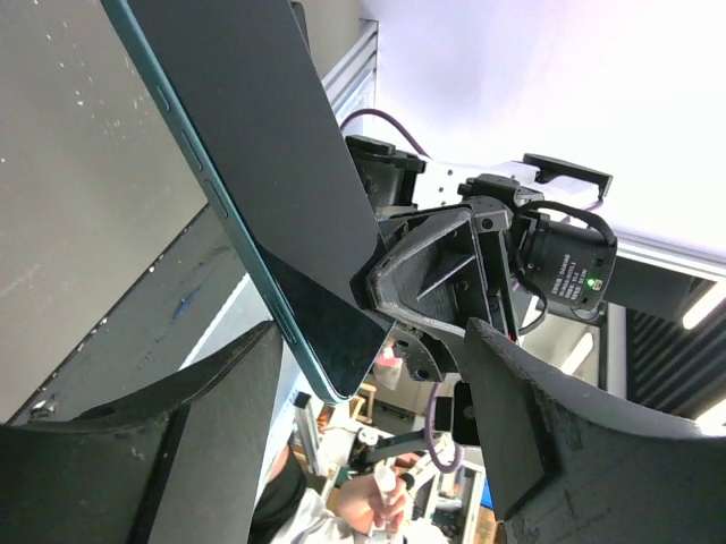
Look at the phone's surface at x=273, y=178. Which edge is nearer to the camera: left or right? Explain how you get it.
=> Normal (right, down, forward): x=0.83, y=-0.06, z=-0.55
Result: the left edge
